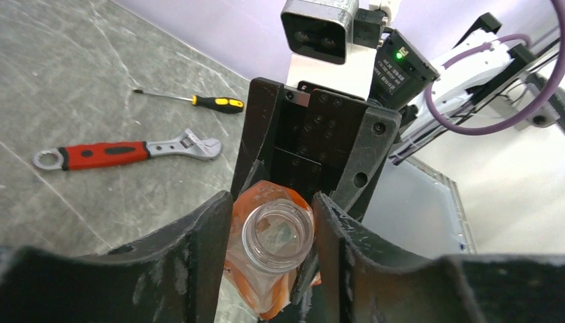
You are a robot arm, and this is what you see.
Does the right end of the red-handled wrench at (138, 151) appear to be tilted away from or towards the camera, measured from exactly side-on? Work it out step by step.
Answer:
Ends: right (221, 141); left (32, 164)
Axis, left to right (right, down, forward): (0.73, -0.15, 0.67)
Result: away
